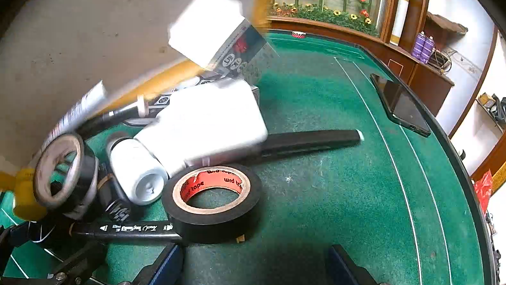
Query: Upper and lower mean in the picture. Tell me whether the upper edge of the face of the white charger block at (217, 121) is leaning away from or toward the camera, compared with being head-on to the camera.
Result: Away.
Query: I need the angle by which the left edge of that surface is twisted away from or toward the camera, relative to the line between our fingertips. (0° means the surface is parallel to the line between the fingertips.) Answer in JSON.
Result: {"direction": "away", "degrees": 2}
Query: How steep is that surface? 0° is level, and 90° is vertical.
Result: 35 degrees.
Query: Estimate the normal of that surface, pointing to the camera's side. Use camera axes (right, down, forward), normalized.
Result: [-0.04, -0.22, -0.98]
